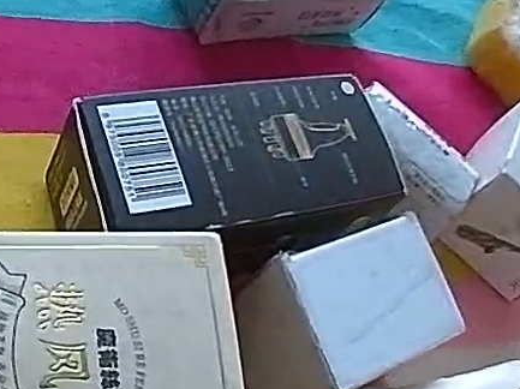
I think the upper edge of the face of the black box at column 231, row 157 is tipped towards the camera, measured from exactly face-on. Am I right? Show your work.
Normal (right, down, forward): [0.42, -0.44, -0.79]
Result: no
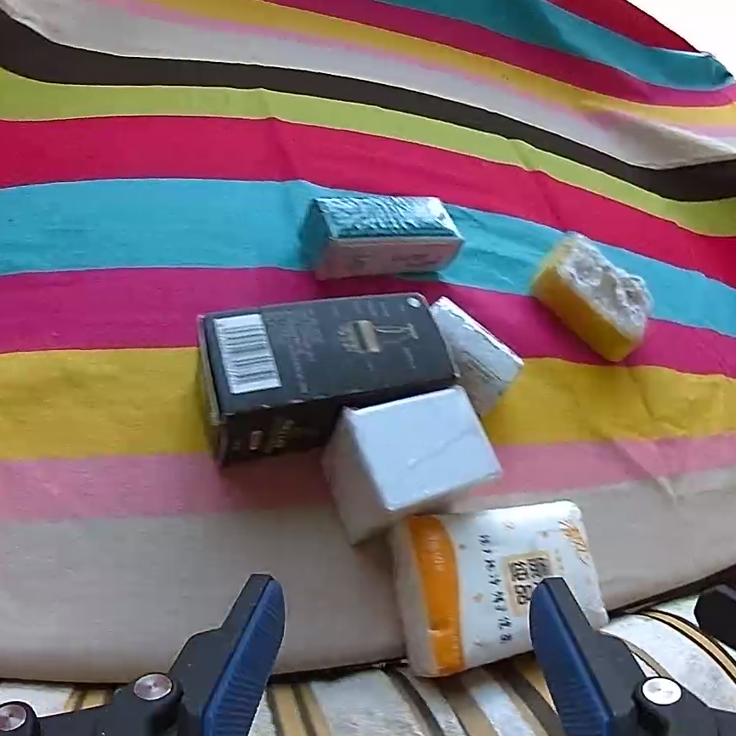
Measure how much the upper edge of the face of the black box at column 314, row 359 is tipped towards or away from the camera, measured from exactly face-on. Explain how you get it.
Normal (right, down, forward): [0.30, -0.51, -0.80]
Result: away by 33 deg
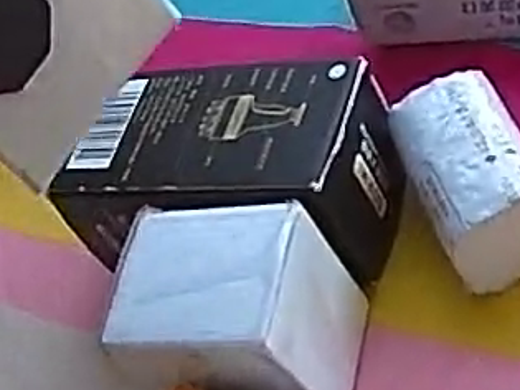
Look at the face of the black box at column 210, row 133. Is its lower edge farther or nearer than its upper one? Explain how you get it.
Normal (right, down, forward): [-0.43, -0.58, -0.69]
Result: nearer
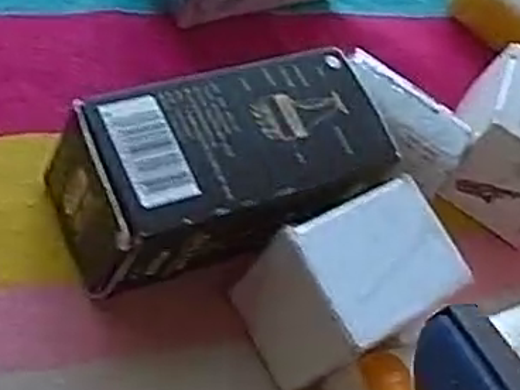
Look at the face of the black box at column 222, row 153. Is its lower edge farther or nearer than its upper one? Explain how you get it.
Normal (right, down, forward): [0.41, -0.45, -0.80]
Result: nearer
